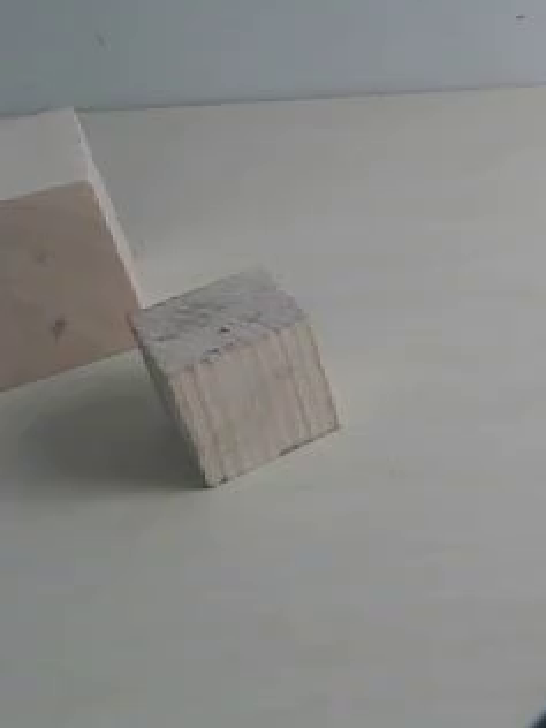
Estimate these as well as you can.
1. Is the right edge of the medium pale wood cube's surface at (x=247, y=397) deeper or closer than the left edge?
Deeper
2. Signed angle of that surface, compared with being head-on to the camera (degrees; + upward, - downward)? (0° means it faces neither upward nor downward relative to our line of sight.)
-30
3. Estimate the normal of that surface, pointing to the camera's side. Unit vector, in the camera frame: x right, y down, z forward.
x=0.36, y=0.45, z=-0.82
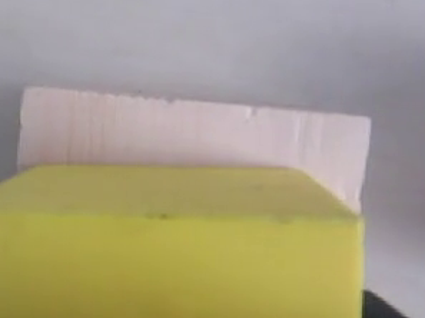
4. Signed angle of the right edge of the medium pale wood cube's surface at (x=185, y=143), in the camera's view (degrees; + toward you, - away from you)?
2
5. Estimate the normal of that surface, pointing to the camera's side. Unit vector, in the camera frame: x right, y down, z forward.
x=0.00, y=0.05, z=-1.00
